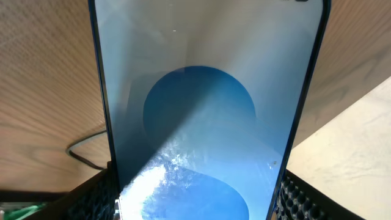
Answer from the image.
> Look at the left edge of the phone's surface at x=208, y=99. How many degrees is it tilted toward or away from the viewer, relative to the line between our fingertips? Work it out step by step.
Normal (right, down, forward): [-0.05, 0.38, -0.92]
Line between the fingertips: [1.00, 0.01, -0.01]
Result: Away by 3 degrees.
